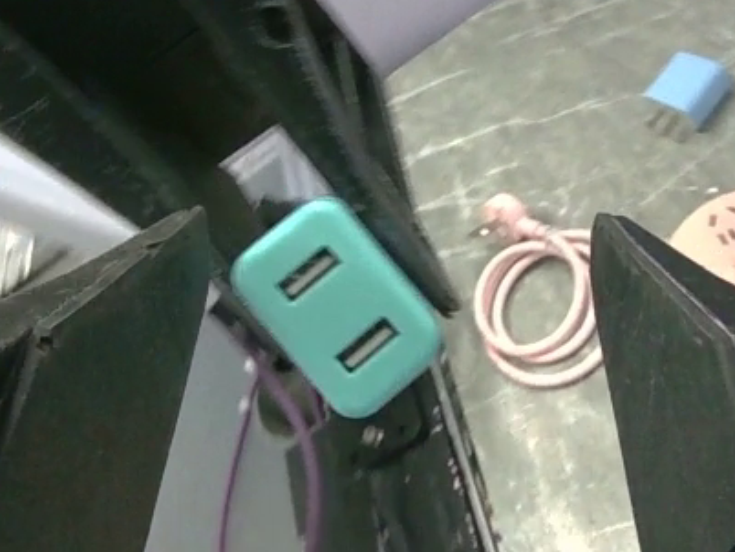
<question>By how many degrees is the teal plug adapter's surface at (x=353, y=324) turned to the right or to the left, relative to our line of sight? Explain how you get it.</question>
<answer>Normal (right, down, forward): x=0.02, y=0.23, z=-0.97
Result: To the right by 1 degree</answer>
